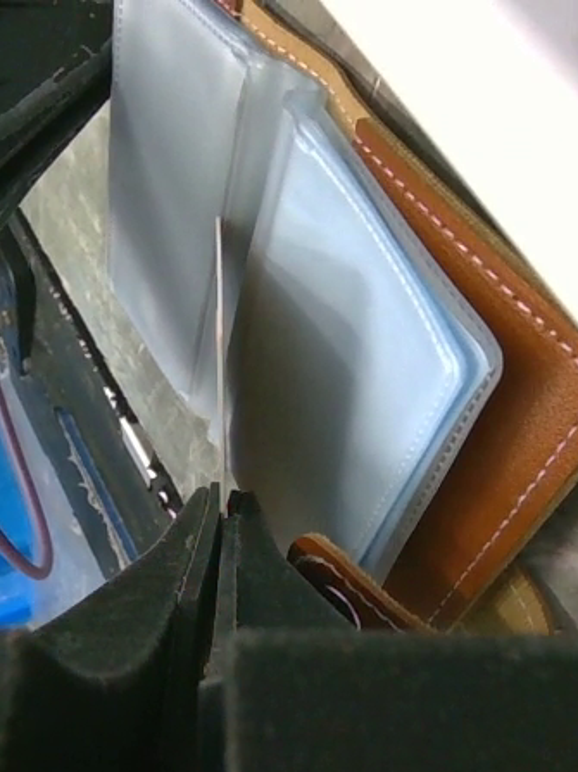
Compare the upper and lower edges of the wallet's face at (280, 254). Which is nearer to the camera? Upper
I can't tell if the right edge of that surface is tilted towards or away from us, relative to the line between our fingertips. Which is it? Towards
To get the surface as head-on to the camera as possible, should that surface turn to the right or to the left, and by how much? Turn it 57° right
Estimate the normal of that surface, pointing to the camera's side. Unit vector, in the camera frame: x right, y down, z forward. (-0.82, 0.23, -0.52)
